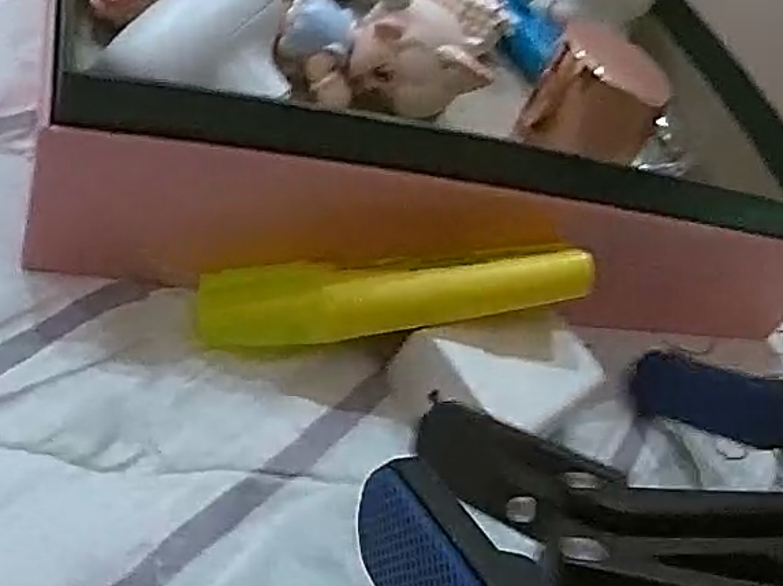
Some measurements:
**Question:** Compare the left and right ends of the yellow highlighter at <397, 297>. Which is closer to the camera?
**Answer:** The left end

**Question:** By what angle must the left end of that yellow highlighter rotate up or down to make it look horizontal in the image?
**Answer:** Turn it 6 degrees up

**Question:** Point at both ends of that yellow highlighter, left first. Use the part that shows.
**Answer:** <196, 316> and <594, 274>

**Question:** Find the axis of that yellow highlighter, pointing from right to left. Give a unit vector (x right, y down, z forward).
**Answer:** x=-0.96, y=0.09, z=-0.26

